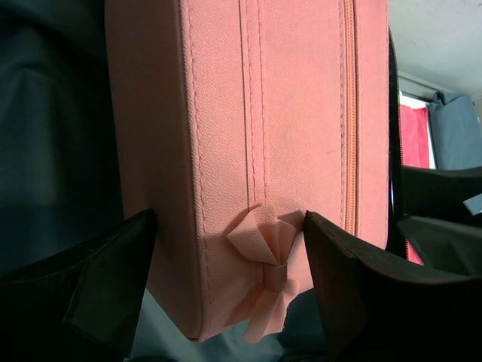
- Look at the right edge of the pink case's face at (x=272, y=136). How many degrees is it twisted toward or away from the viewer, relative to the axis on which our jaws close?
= away from the viewer by 34 degrees
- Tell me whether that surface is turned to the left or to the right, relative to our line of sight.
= to the right
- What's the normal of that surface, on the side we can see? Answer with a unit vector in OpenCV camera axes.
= x=0.55, y=0.08, z=-0.83
